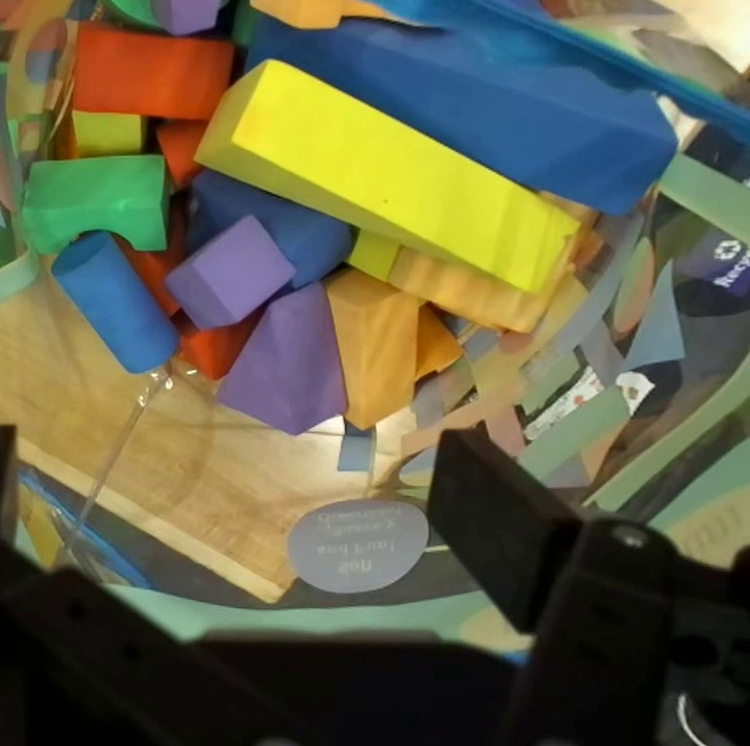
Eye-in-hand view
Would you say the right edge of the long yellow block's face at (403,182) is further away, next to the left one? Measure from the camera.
yes

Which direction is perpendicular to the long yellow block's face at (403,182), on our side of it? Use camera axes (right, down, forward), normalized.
(0.37, 0.19, -0.91)

